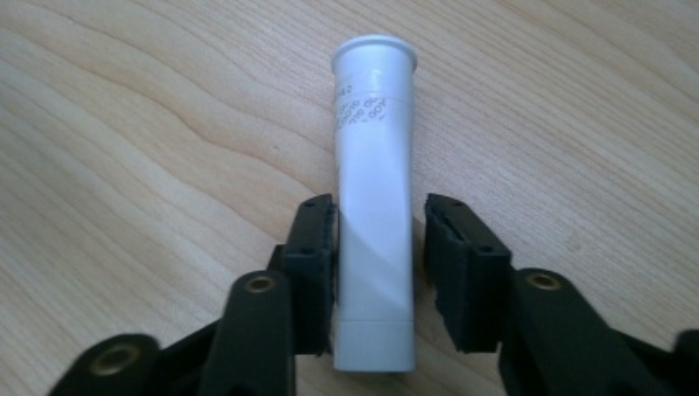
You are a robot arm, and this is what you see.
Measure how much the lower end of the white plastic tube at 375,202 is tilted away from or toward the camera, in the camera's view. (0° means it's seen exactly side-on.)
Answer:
12° toward the camera
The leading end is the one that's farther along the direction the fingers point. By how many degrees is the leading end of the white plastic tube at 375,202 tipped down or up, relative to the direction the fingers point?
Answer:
61° up
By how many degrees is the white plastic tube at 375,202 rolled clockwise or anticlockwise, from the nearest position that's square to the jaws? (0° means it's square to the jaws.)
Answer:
0°
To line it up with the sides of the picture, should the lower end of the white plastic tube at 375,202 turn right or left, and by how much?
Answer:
0°
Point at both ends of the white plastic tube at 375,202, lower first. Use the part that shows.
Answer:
376,371 and 374,35
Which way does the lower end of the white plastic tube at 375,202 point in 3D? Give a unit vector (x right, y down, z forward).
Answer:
(-0.01, 0.98, -0.19)
